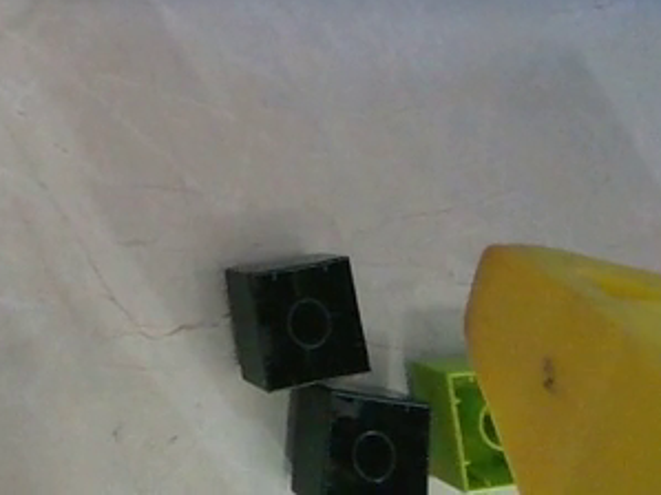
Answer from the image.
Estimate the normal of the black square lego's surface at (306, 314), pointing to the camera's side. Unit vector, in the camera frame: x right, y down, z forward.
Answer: [0.42, 0.02, -0.91]
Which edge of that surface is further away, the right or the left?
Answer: The right edge
